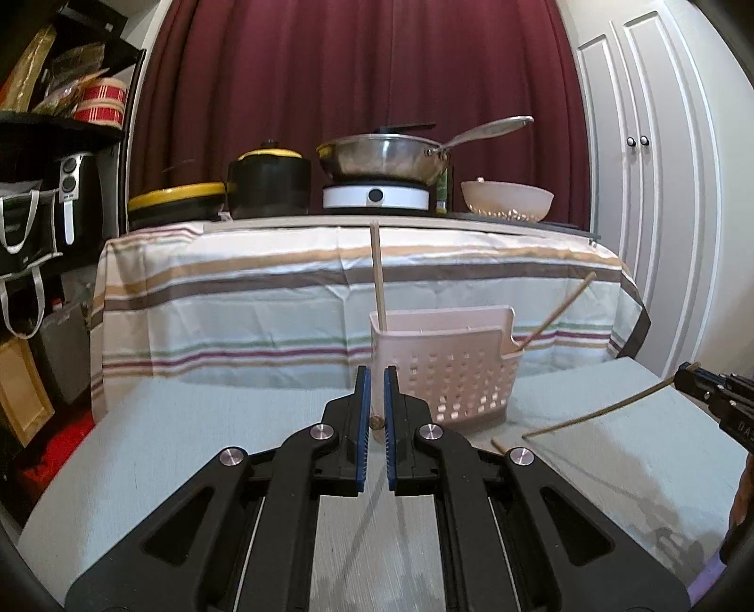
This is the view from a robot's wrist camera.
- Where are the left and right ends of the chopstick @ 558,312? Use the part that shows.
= 519,349 and 595,273
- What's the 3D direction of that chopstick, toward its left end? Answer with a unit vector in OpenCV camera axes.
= [-0.56, 0.68, 0.47]
